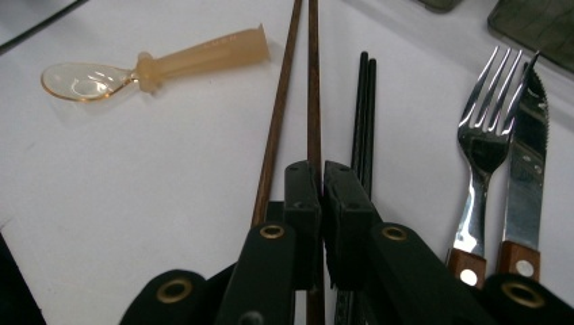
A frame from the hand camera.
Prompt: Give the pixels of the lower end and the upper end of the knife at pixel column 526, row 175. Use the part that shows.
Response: column 517, row 277 and column 535, row 72

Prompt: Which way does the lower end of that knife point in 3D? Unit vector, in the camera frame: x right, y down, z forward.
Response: (-0.40, 0.83, -0.40)

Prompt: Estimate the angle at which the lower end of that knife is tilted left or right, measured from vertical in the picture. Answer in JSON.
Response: {"direction": "left", "degrees": 5}

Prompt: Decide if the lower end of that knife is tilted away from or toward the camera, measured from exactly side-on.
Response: Toward

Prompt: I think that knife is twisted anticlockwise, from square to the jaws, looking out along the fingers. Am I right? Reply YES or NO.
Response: NO

